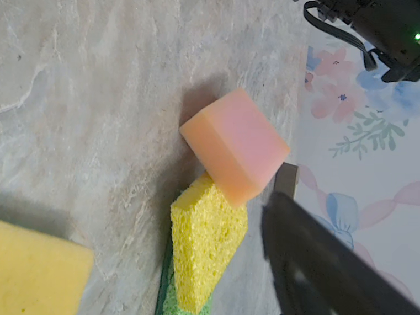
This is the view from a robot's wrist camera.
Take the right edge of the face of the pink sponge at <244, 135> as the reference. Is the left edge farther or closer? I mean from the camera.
closer
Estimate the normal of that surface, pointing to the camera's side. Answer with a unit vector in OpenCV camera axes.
x=0.71, y=-0.46, z=-0.53
